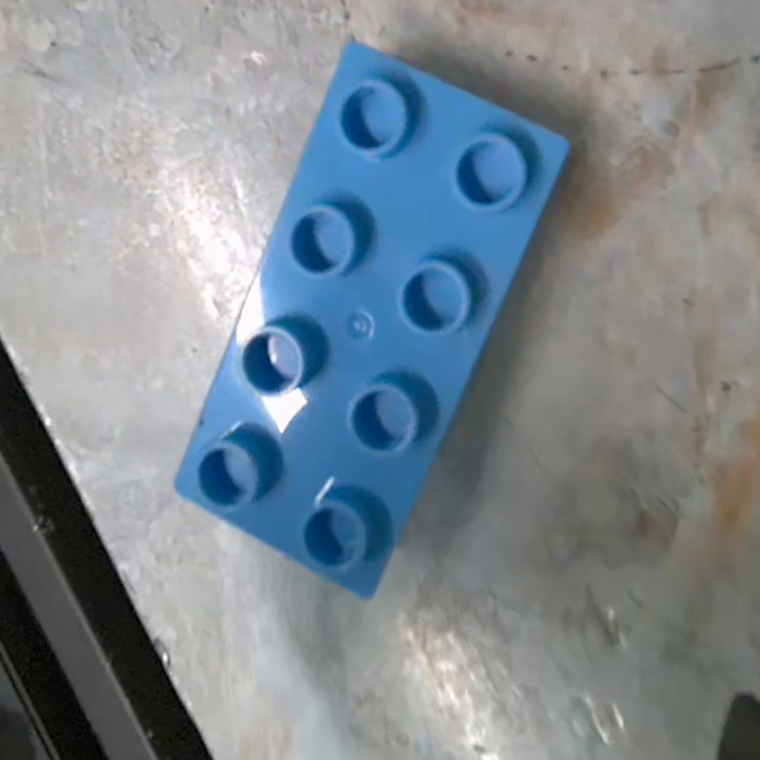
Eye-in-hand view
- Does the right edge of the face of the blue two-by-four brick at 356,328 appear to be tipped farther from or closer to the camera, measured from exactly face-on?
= Closer.
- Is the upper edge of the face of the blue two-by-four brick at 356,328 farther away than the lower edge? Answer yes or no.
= No.
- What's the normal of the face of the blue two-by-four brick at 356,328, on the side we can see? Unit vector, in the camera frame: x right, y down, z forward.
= (-0.12, 0.20, -0.97)
